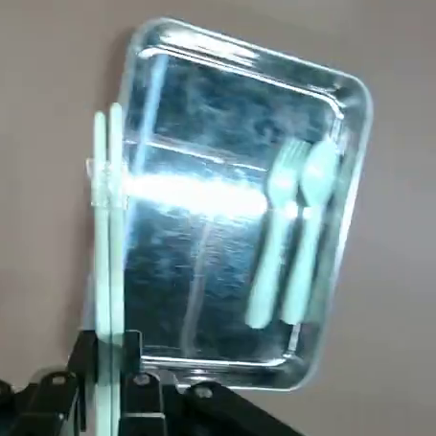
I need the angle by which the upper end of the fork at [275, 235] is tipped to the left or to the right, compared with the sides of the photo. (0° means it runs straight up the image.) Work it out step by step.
Ends: upper [292, 138]; lower [257, 329]
Result: 10° right
